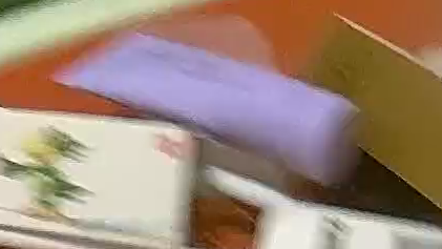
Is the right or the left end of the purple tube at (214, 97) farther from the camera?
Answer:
the left end
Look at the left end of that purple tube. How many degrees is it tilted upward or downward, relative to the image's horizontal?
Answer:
upward by 19 degrees
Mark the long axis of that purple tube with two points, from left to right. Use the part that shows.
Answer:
(67, 50) and (359, 149)
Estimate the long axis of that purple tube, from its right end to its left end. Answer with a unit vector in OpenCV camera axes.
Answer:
x=-0.79, y=-0.29, z=0.55
